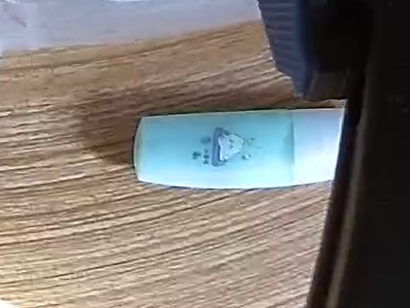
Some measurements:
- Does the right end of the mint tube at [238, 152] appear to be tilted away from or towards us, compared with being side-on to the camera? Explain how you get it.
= Ends: right [344, 147]; left [133, 147]
Axis, left to right (right, down, forward): (0.98, 0.05, 0.18)
Result: Away
